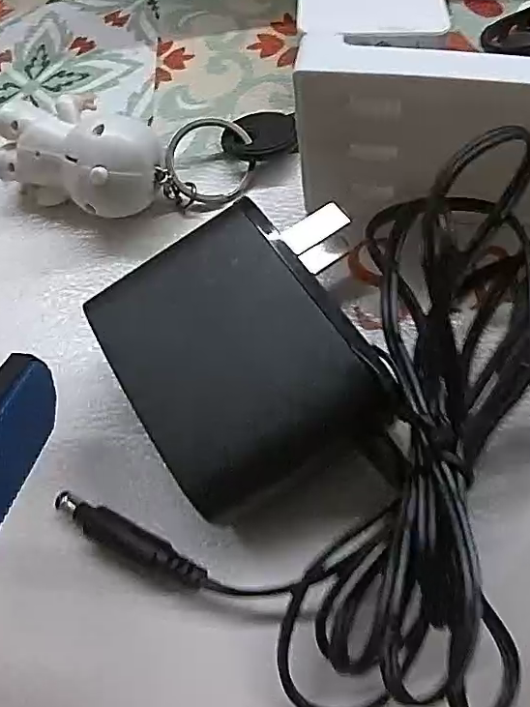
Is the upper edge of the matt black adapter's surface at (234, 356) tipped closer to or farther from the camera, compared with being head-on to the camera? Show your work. Normal (right, down, forward): (-0.22, -0.29, -0.93)
Result: Farther from the camera.
